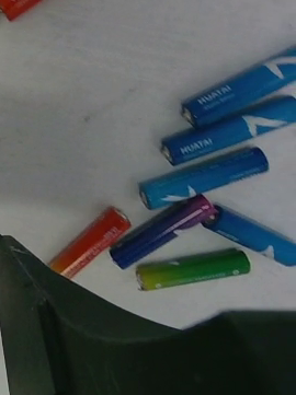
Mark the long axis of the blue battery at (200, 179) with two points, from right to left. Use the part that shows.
(266, 157) and (141, 198)
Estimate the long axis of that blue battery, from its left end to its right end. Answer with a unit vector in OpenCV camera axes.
x=0.93, y=-0.34, z=0.14
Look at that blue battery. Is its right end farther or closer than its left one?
Farther
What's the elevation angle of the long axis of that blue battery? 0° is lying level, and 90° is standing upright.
1°
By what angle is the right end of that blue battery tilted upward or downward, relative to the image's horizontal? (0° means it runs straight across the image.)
18° upward
